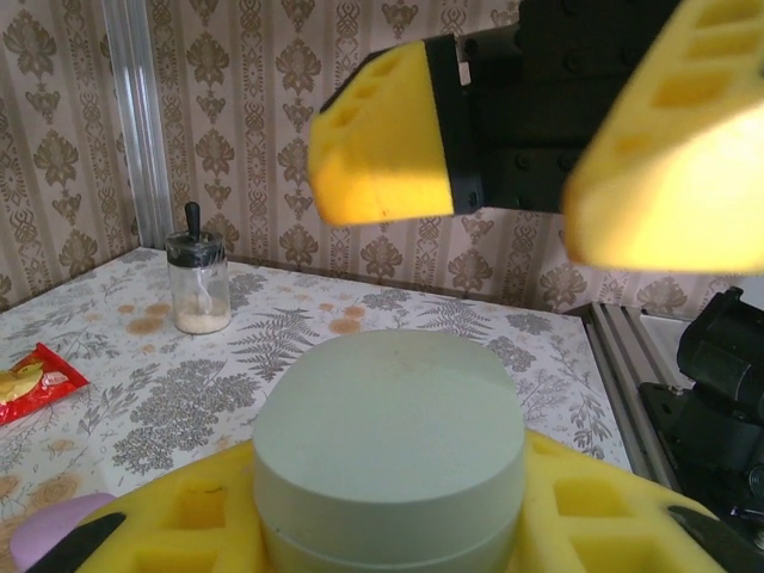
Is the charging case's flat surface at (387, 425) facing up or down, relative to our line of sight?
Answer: Up
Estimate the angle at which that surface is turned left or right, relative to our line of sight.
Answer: Right by 1°
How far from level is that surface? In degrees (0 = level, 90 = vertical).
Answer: 4°
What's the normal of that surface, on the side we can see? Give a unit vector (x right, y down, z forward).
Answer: [0.01, -0.92, -0.39]
